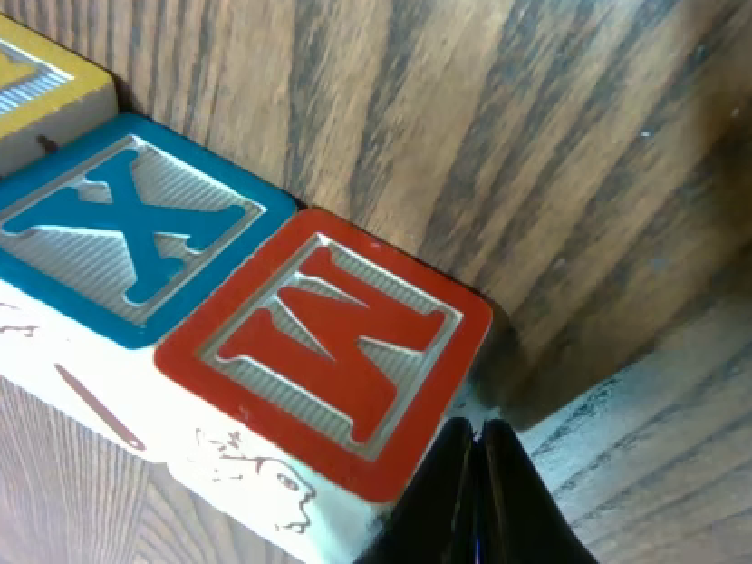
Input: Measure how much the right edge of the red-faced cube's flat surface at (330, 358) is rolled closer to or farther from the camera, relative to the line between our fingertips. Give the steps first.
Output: Normal (right, down, forward): [0.14, -0.55, -0.82]
Line between the fingertips: [0.99, 0.01, -0.17]
Result: farther by 16°
